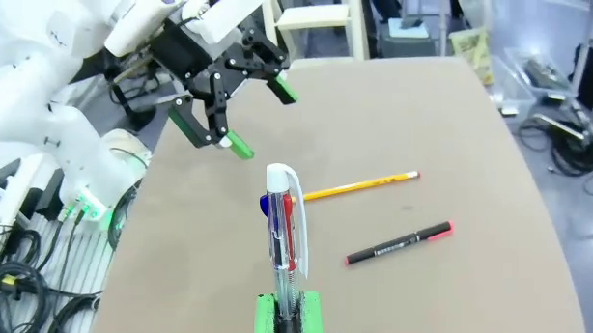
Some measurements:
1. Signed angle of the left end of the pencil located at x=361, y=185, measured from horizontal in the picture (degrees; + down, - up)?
12
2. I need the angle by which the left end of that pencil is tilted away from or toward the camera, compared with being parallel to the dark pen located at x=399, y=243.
away by 4 degrees
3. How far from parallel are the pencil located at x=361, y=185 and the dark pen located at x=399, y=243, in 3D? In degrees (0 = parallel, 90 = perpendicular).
6 degrees
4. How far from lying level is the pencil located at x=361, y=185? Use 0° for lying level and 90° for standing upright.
0 degrees
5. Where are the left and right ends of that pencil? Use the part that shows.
x=304, y=198 and x=419, y=174
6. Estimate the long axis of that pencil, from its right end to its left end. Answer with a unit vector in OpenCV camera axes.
(-0.97, 0.22, 0.04)
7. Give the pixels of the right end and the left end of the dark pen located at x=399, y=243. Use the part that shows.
x=454, y=225 and x=345, y=260
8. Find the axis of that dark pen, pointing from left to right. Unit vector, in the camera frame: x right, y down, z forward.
(0.96, -0.29, 0.04)
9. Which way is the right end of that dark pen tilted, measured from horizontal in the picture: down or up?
up
